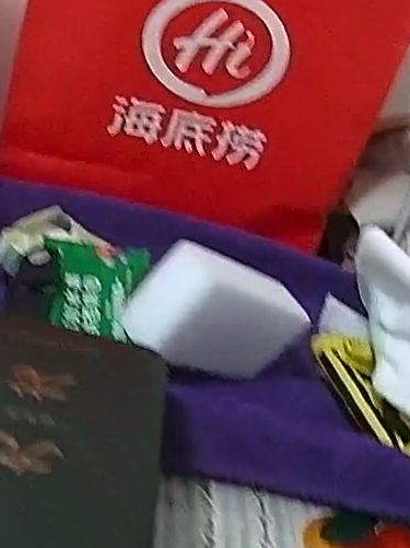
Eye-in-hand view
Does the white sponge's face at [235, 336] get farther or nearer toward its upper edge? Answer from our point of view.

nearer

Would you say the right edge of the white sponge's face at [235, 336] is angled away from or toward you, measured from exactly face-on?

away

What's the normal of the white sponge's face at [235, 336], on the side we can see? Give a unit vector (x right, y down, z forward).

[0.49, 0.55, -0.68]

